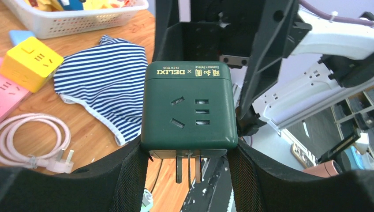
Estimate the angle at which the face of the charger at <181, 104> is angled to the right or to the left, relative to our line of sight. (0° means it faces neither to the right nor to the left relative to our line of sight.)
2 deg to the left
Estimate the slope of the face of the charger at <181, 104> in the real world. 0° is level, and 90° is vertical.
38 deg
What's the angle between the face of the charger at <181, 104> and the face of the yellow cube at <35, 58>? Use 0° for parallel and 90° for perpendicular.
51 deg
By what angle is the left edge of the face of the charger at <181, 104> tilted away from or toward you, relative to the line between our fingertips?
1 deg toward me
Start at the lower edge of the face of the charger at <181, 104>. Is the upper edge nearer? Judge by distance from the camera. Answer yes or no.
no
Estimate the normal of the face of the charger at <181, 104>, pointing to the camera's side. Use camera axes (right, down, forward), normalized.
[0.00, -0.33, -0.94]
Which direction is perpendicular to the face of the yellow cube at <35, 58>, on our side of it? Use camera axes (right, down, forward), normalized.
[0.75, -0.38, -0.54]
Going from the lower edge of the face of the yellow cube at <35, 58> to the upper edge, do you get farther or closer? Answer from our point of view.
farther
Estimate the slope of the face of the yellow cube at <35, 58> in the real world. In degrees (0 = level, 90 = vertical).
16 deg
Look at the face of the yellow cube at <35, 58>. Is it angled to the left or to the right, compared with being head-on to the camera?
to the right
